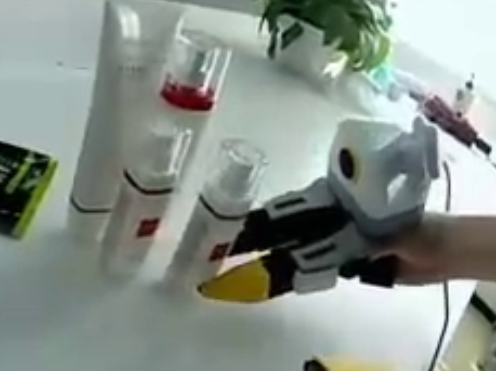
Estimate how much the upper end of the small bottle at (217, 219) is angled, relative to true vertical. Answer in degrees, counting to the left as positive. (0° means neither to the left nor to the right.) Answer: -1
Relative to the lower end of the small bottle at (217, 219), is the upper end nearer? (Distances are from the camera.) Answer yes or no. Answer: Yes
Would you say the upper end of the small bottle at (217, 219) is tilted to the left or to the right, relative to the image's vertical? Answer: Right
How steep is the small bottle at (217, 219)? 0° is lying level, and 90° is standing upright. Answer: 87 deg
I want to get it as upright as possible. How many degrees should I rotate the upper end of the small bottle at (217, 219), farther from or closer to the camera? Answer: Turn it closer to the camera by 3 deg
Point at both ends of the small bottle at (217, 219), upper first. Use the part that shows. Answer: (252, 144) and (179, 292)
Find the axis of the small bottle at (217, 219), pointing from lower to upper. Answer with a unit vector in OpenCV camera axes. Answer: [0.41, -0.82, -0.40]
